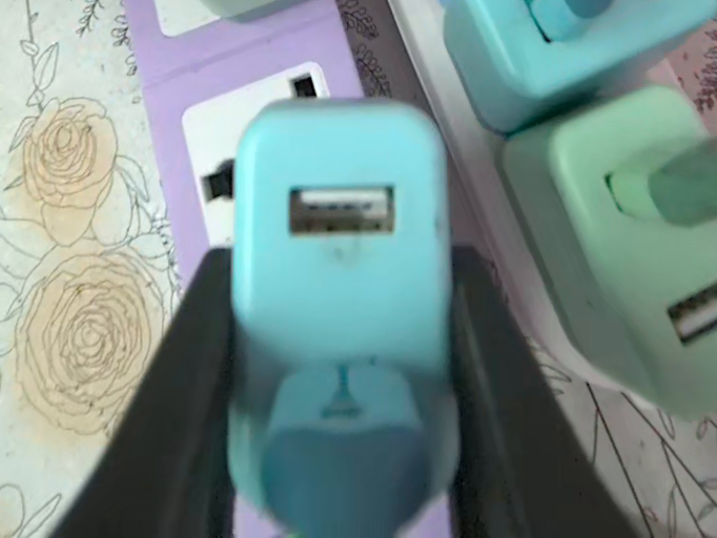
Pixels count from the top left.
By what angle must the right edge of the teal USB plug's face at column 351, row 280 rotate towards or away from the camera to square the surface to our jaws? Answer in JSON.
{"turn": "away", "degrees": 1}
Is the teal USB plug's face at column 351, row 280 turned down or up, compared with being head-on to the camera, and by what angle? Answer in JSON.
{"direction": "down", "degrees": 13}
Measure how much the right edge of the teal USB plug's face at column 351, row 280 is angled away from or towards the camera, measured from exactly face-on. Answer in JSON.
{"direction": "none", "degrees": 0}
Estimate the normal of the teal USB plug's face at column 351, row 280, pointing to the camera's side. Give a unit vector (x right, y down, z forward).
[0.01, 0.21, -0.98]
